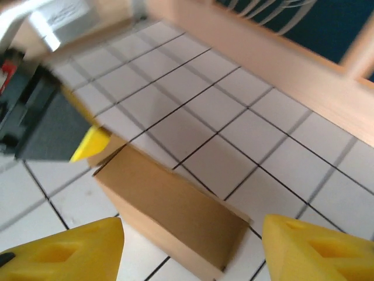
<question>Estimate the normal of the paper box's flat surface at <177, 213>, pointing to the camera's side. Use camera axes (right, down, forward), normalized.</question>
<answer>x=-0.05, y=-0.52, z=-0.85</answer>
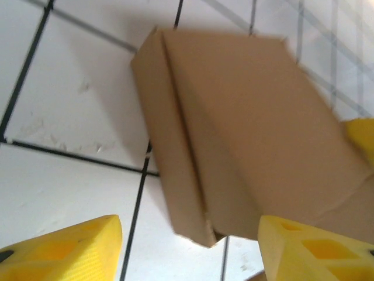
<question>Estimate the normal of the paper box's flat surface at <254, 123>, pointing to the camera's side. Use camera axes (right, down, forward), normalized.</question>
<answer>x=0.40, y=-0.42, z=-0.81</answer>
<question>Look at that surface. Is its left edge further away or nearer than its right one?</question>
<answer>nearer</answer>
